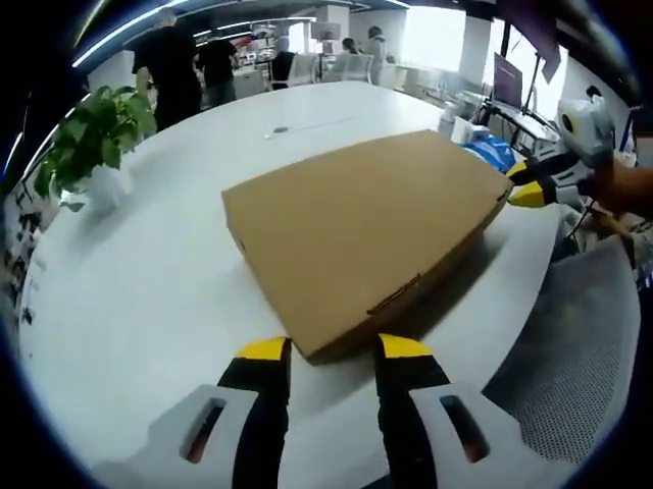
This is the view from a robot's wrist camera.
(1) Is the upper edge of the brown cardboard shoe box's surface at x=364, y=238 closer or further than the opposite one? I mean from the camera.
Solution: Further
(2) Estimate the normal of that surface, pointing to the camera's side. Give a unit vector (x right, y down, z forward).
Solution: x=-0.01, y=-0.59, z=-0.81
